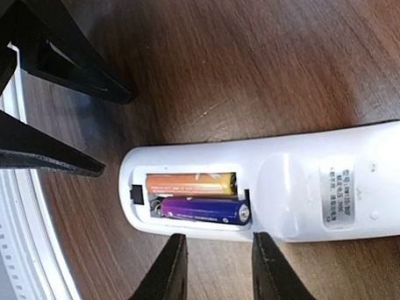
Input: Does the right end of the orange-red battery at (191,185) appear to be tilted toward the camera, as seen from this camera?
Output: Yep
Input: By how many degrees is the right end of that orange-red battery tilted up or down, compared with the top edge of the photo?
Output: 1 degree down
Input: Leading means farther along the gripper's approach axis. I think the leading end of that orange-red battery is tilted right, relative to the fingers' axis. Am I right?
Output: Nope
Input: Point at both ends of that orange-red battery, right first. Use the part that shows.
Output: (236,185) and (146,183)
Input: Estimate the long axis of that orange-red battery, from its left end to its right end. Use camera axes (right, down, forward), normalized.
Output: x=0.88, y=-0.04, z=-0.47
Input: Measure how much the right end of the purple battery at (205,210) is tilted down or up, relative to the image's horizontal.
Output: 5 degrees down
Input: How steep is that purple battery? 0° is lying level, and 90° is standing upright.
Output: 4 degrees
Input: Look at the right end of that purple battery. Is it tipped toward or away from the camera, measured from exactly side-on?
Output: Toward the camera
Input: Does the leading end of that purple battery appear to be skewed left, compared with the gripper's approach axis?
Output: Yep
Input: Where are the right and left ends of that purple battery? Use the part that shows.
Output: (250,213) and (161,206)
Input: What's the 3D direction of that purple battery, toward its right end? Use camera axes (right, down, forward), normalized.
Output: x=0.85, y=-0.03, z=-0.53
